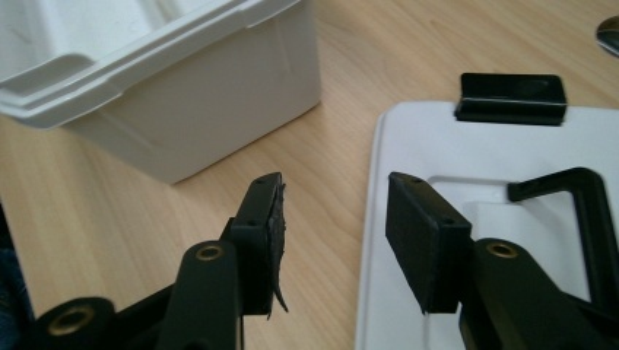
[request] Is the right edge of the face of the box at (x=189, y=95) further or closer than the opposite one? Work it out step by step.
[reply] Normal (right, down, forward): x=0.47, y=0.82, z=-0.32
Result: Further
